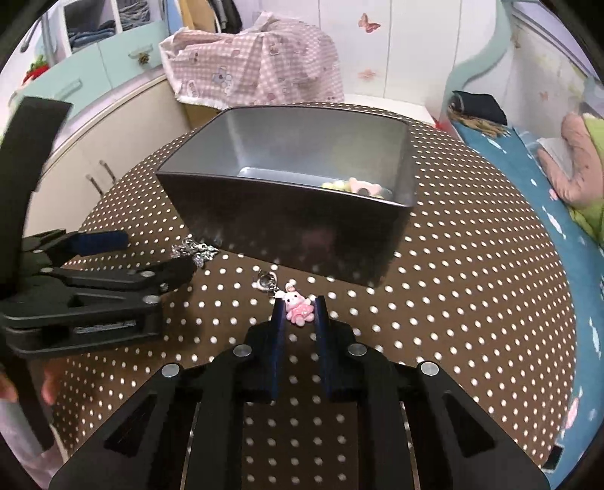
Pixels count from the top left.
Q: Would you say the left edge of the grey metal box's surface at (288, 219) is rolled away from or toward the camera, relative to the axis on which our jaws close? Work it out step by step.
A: Normal (right, down, forward): [-0.32, 0.77, -0.55]
Line between the fingertips: [1.00, 0.00, 0.02]
Result: Away
